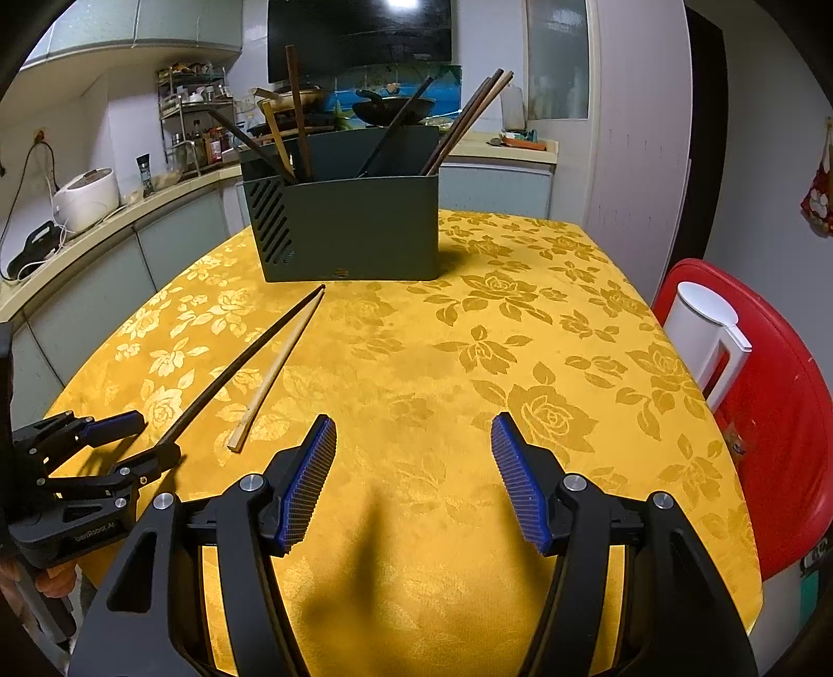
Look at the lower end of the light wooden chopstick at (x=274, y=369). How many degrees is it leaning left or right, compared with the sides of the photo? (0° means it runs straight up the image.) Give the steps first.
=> Ends: lower (x=232, y=451); upper (x=323, y=290)
Result: Left by 30 degrees
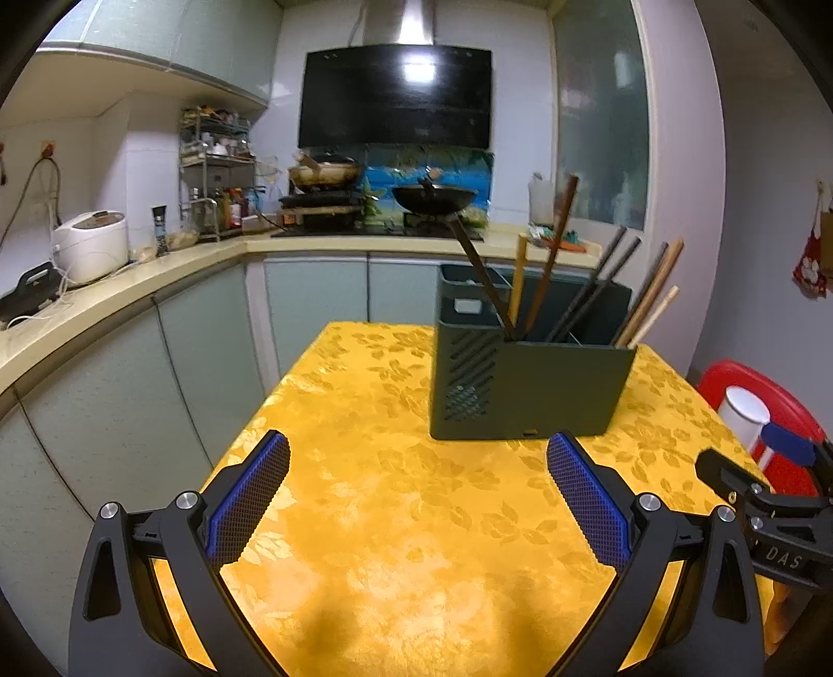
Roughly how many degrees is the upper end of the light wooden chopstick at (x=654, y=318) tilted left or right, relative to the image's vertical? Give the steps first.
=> Ends: upper (x=677, y=286); lower (x=629, y=348)
Result: Right by 38 degrees
